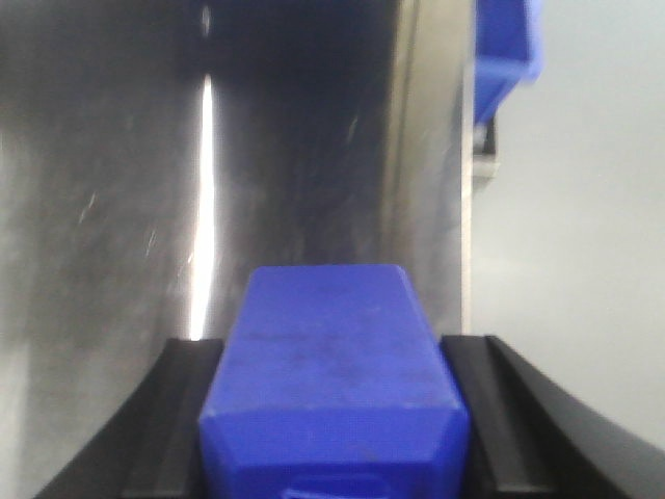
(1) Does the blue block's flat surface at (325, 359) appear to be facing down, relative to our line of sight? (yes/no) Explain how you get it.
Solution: Normal (right, down, forward): (-0.04, -0.94, -0.33)
Result: no
